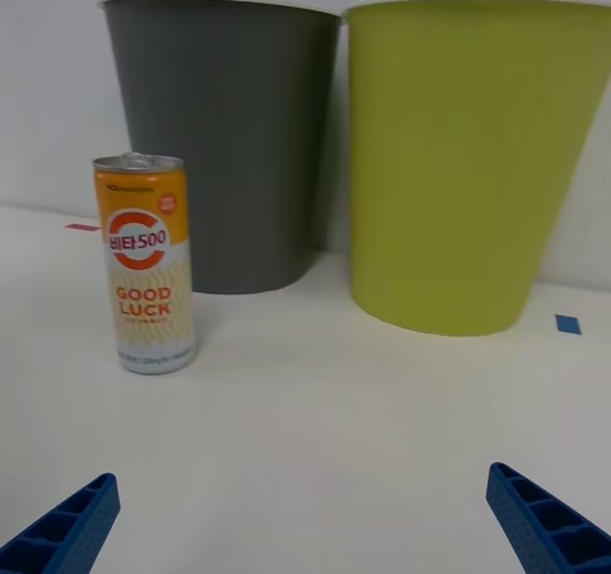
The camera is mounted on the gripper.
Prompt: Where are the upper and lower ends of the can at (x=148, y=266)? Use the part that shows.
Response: (x=136, y=153) and (x=160, y=373)

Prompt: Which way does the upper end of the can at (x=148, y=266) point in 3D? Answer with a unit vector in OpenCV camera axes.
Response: (0.03, -0.93, -0.37)

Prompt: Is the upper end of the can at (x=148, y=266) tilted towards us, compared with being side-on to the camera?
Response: yes

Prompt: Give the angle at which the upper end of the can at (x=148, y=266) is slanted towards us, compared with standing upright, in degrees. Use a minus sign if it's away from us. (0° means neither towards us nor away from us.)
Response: -1

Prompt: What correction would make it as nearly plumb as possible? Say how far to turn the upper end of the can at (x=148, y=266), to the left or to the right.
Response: turn it to the right by 1 degree

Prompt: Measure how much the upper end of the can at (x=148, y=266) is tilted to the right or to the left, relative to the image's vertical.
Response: to the left by 6 degrees

